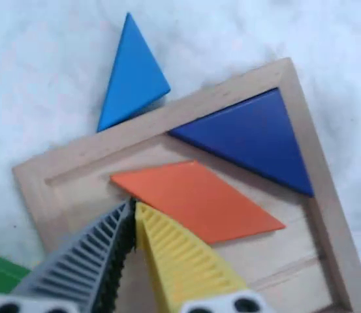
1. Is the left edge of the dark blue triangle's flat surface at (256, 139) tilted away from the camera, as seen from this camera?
No
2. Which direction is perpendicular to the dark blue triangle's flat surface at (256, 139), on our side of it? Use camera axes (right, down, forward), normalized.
[0.16, 0.02, -0.99]
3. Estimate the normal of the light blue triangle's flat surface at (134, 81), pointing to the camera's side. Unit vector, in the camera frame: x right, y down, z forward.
[0.19, 0.01, -0.98]
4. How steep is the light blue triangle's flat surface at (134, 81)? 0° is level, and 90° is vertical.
2°
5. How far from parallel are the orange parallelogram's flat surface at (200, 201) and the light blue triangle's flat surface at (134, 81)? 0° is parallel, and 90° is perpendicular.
3°
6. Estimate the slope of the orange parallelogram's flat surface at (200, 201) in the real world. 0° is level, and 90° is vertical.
1°
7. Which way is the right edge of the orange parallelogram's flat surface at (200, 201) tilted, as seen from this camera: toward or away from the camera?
Away
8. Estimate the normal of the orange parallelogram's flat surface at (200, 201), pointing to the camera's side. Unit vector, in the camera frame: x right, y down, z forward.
[0.14, 0.01, -0.99]
